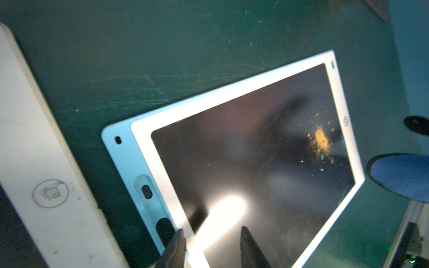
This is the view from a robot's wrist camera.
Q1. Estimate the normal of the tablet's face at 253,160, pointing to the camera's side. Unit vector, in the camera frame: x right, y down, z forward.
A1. (0.46, -0.09, -0.88)

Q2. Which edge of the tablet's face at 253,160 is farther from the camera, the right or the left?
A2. the right edge

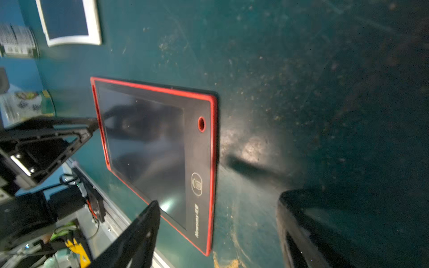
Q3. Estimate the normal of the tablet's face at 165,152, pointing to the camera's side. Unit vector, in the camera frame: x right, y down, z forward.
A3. (-0.57, 0.26, -0.78)

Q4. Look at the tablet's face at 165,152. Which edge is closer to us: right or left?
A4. the right edge

